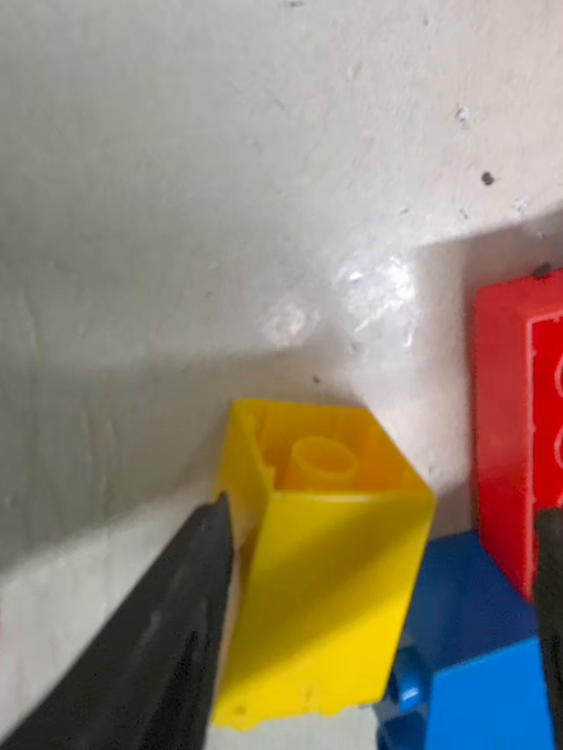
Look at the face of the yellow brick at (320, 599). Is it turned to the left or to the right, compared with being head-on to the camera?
to the right
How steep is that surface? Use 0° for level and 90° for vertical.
3°
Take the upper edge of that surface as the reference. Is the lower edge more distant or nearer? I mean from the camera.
more distant
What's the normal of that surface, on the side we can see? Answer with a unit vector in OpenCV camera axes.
(0.21, 0.43, -0.88)
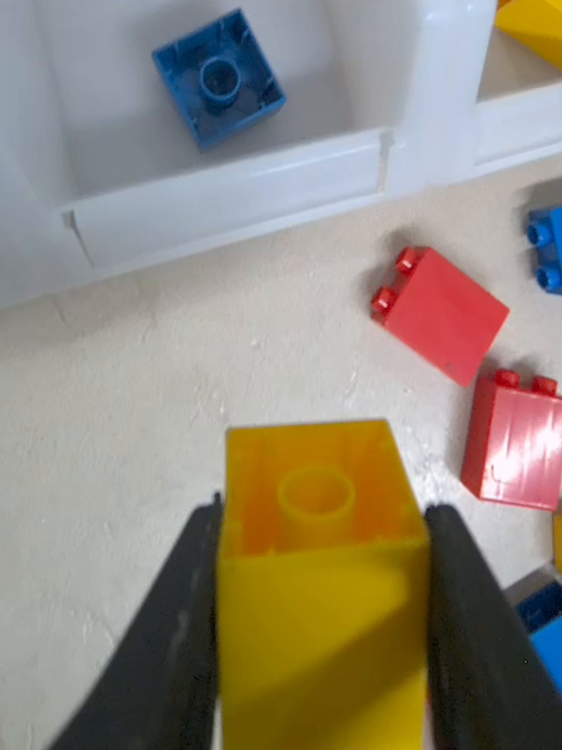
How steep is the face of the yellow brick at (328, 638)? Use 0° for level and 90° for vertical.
12°
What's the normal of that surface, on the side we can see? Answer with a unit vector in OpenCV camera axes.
(0.03, 0.41, -0.91)
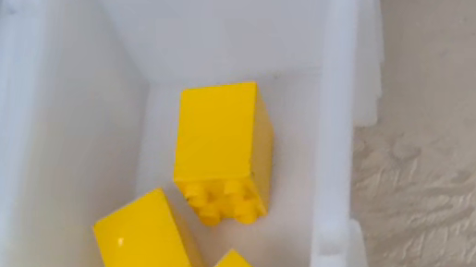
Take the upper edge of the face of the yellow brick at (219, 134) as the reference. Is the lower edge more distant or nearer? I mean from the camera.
nearer
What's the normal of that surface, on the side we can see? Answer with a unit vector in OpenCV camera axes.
(-0.27, -0.53, -0.81)
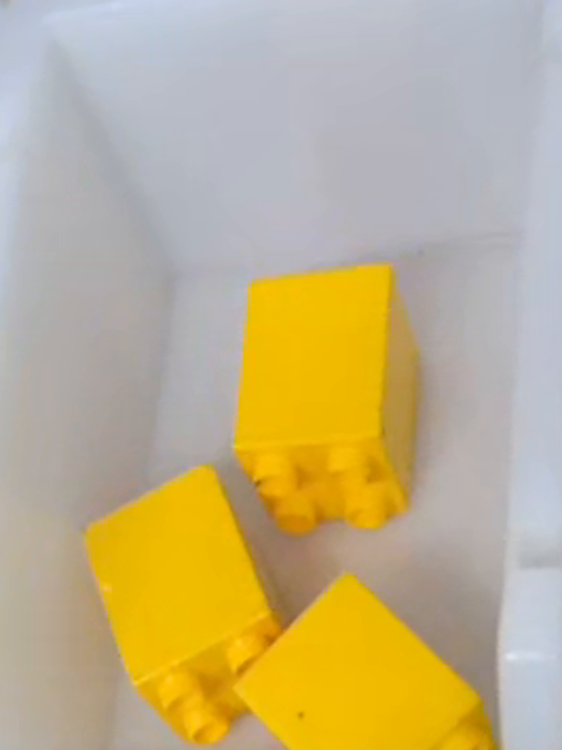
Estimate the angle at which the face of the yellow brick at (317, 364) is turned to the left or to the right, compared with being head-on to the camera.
18° to the left
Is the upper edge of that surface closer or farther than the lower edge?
farther
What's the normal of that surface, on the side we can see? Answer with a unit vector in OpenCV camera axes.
(-0.28, -0.52, -0.81)
